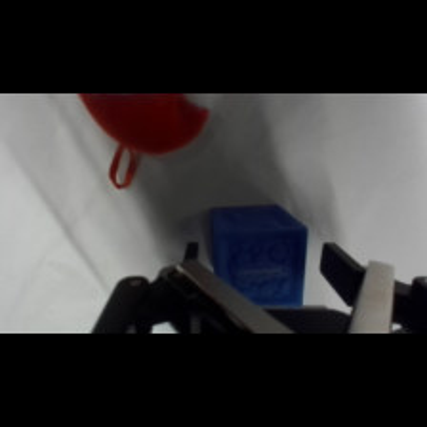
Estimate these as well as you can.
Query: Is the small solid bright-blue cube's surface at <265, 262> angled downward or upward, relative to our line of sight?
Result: down
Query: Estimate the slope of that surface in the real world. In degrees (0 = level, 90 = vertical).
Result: 5 degrees
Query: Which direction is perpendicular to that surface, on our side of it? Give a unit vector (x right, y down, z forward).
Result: [0.02, 0.20, -0.98]
